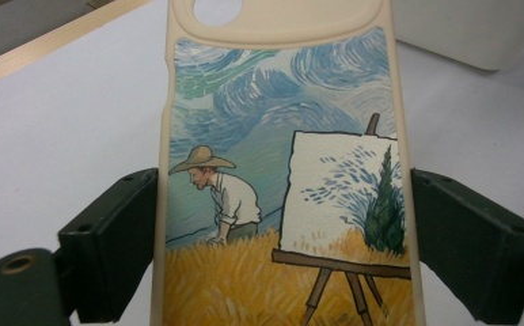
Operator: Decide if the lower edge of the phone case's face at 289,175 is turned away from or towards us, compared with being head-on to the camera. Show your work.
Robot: Normal (right, down, forward): [0.00, -0.22, -0.98]
Result: towards us
